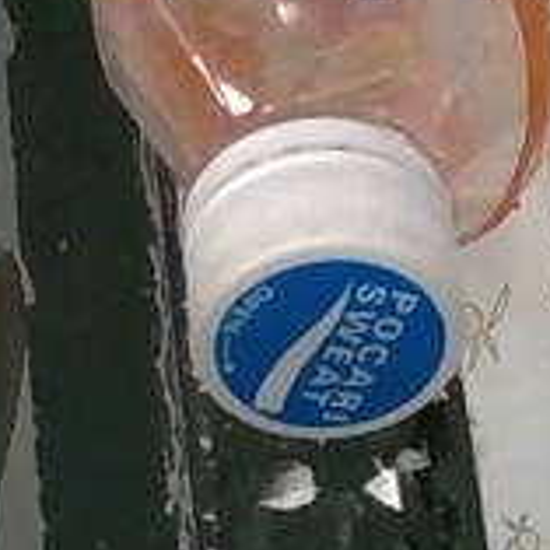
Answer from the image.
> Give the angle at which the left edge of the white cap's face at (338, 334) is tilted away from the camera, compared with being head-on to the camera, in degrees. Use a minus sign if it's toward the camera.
-5
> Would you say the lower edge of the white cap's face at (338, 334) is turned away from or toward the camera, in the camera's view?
away from the camera
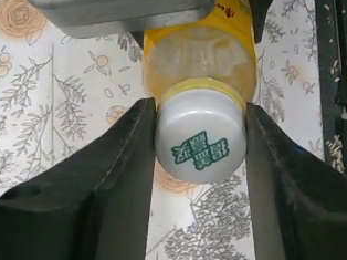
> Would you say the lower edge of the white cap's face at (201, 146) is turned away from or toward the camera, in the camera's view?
away from the camera
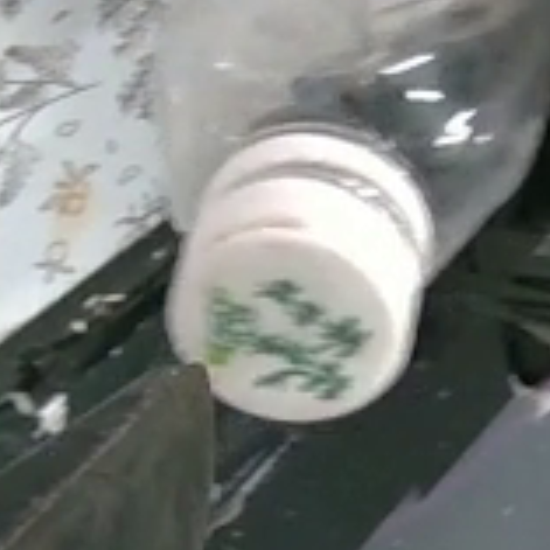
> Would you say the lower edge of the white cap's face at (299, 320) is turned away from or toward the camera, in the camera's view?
away from the camera
